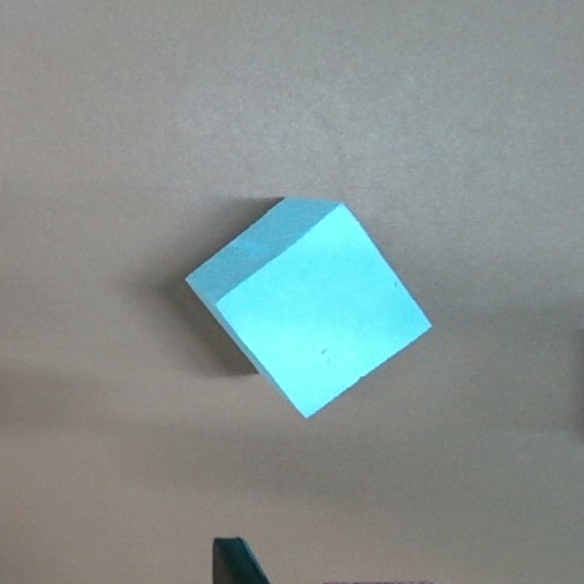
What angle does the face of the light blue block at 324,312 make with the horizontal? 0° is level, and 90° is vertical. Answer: 1°
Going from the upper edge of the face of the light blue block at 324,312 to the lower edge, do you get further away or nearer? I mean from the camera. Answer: further away
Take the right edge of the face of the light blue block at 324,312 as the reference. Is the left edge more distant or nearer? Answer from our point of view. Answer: nearer
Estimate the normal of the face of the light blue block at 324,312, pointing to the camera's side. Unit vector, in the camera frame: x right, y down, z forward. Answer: [0.32, 0.19, -0.93]
